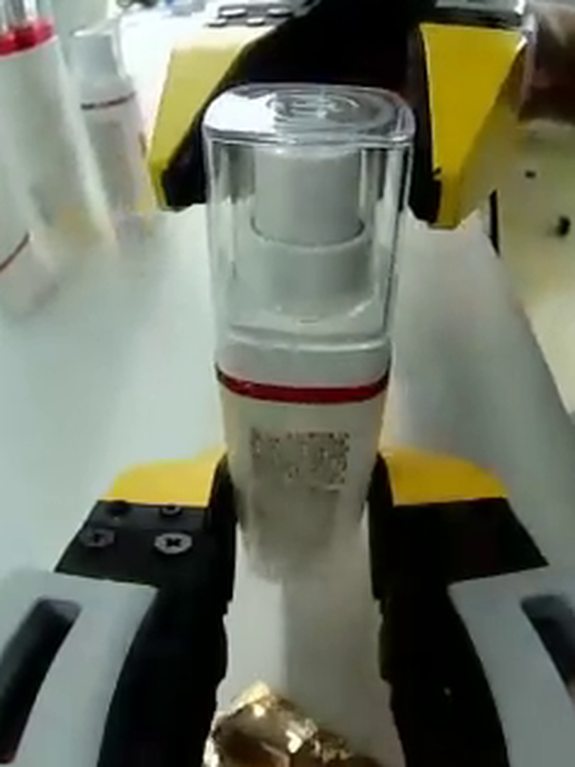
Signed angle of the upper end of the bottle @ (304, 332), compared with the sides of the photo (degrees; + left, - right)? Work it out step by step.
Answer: Ends: upper (305, 85); lower (300, 577)
Result: -1
